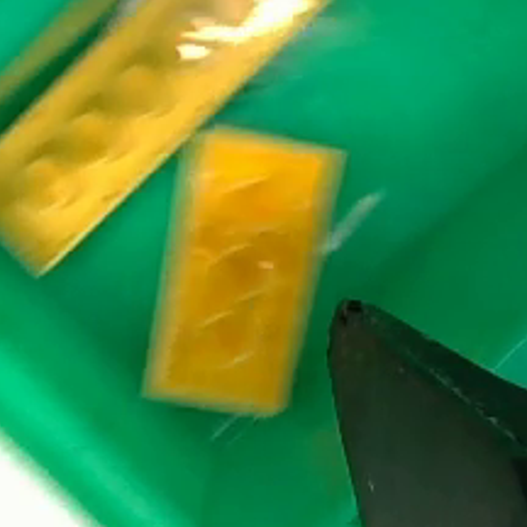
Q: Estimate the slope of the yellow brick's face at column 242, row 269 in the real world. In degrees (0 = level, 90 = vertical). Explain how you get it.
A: Normal (right, down, forward): (0.11, 0.12, -0.99)
Up: (0.11, 0.19, -0.98)
Result: 4 degrees
